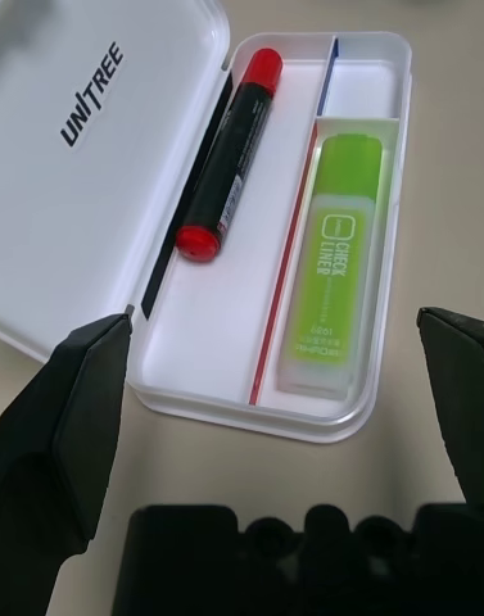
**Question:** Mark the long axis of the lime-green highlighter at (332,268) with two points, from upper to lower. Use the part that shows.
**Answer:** (353,133) and (312,396)

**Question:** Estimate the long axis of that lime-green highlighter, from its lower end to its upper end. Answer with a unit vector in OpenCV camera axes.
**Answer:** (0.21, -0.86, 0.46)

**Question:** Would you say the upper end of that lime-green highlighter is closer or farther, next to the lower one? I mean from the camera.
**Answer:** farther

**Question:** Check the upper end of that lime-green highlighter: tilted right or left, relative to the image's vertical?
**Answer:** right

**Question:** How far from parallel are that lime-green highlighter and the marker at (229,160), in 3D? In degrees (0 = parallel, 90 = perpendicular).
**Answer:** 2 degrees

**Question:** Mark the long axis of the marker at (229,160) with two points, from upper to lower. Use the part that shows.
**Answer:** (270,49) and (192,260)

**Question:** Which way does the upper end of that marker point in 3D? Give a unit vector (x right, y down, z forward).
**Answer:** (0.24, -0.84, 0.48)

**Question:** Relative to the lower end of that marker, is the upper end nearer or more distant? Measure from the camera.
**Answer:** more distant

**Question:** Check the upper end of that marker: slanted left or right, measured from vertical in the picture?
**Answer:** right

